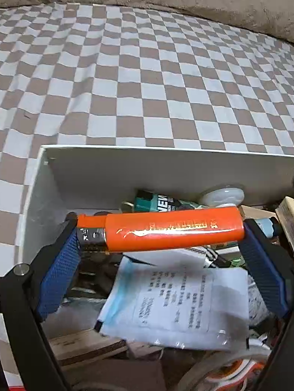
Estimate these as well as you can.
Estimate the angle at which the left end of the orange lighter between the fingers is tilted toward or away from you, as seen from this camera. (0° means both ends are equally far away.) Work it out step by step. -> Ends: left x=77, y=233; right x=244, y=223
Axis, right to left (right, down, forward): x=-1.00, y=0.05, z=-0.04
Result: 6 degrees toward me.
